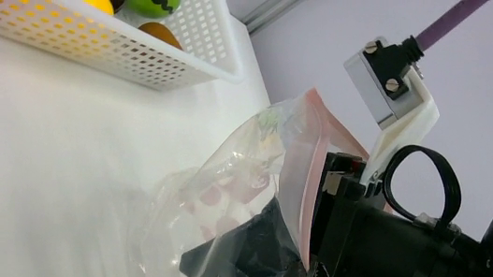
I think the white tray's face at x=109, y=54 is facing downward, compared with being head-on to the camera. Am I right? Yep.
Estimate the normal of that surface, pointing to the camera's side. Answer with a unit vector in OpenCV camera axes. [0.03, 0.98, -0.20]
